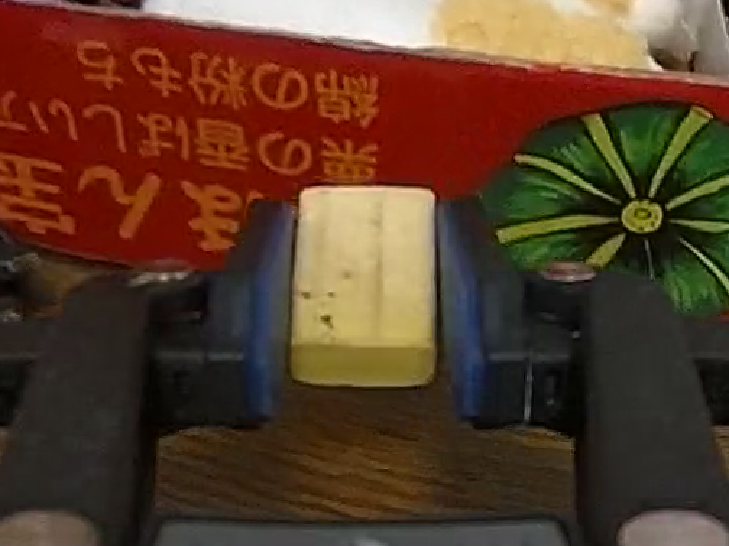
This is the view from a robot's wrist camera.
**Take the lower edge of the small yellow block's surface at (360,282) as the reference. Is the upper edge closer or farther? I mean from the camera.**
farther

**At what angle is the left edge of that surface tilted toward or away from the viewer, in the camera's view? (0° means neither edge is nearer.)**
away by 2 degrees

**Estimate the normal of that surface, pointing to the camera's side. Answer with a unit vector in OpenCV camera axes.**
[-0.02, -0.51, -0.86]

